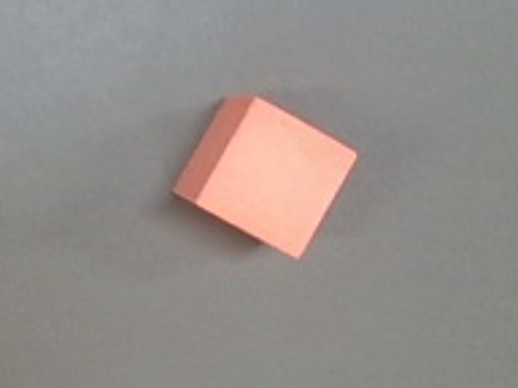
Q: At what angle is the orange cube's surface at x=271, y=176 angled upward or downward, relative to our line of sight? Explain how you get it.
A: Normal (right, down, forward): [0.24, 0.11, -0.97]
Result: 5° down
